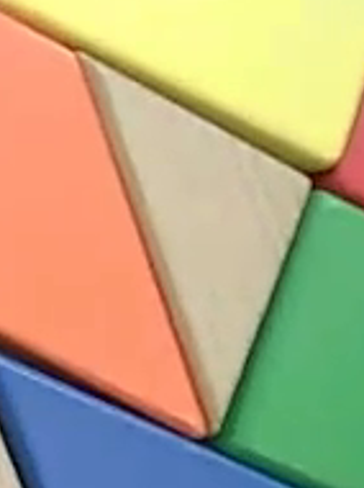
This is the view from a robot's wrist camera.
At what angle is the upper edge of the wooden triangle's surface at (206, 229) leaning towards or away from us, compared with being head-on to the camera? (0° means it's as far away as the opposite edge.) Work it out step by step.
Normal (right, down, forward): (0.58, -0.13, -0.81)
Result: 10 degrees away.
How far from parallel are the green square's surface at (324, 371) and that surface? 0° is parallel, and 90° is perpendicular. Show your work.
Normal (right, down, forward): (0.56, -0.11, -0.82)
Other normal: (0.58, -0.13, -0.81)
Result: 1 degree.
